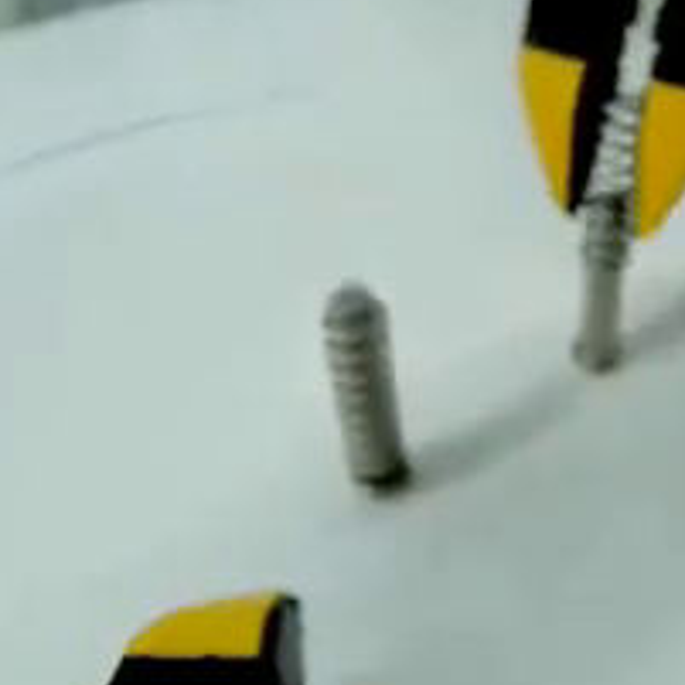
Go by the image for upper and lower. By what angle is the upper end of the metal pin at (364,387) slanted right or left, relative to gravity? right by 2 degrees
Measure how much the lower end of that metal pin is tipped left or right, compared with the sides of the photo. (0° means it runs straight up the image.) right by 8 degrees
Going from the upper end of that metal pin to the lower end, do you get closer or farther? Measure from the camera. farther
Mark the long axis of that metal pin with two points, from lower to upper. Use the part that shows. (380,490) and (352,283)
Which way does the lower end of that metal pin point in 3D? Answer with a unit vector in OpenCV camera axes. (0.10, 0.80, 0.59)
